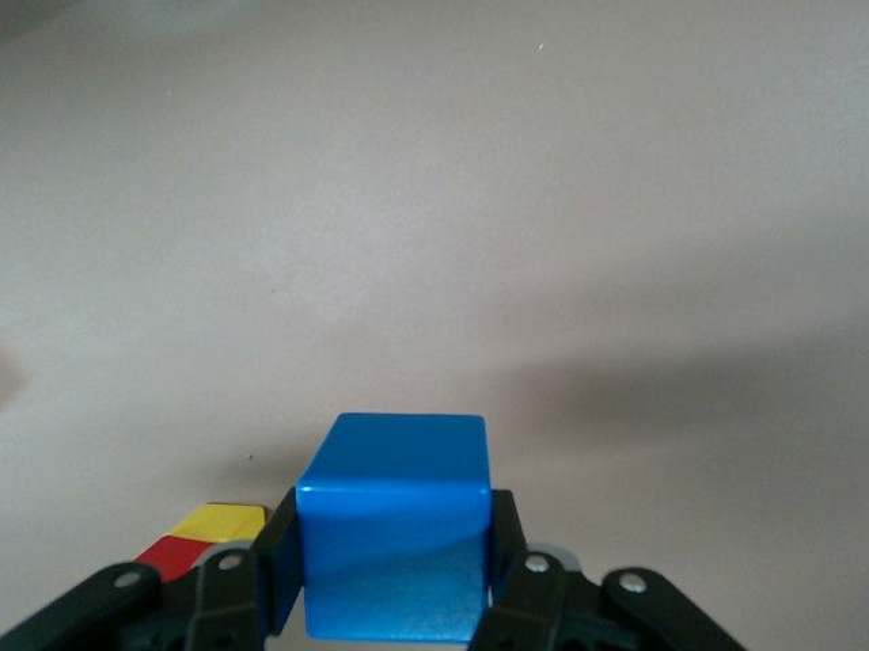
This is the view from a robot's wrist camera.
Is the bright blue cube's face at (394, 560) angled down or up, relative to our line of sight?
down

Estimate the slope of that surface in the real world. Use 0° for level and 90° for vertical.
7°

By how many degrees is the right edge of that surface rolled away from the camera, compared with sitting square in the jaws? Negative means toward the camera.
-3

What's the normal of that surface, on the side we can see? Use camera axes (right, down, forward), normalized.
[-0.05, 0.11, -0.99]

